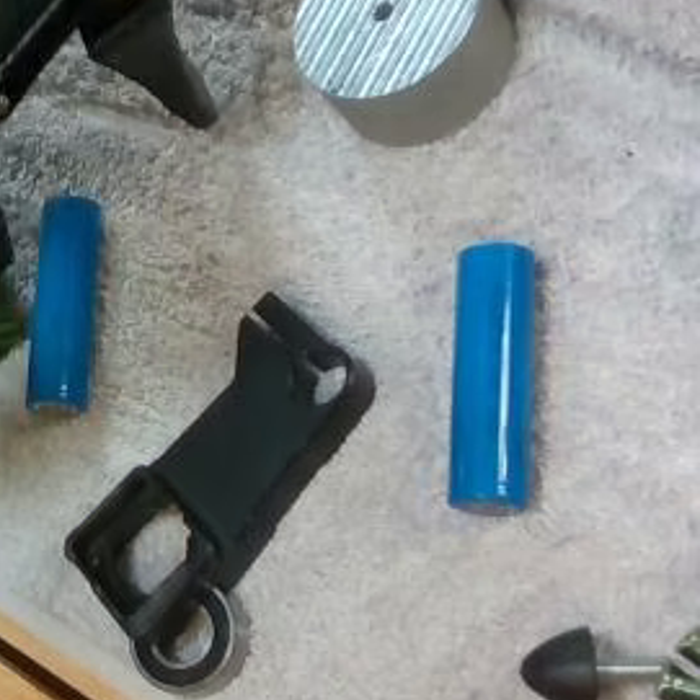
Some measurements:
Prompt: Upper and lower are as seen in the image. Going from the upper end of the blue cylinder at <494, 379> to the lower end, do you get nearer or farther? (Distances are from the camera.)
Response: nearer

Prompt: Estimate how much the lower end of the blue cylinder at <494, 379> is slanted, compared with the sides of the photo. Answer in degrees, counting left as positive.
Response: 1

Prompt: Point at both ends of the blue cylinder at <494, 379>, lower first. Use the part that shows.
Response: <490, 513> and <497, 244>

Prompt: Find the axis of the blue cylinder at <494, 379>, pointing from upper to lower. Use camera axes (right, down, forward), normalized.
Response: x=-0.04, y=0.96, z=-0.28

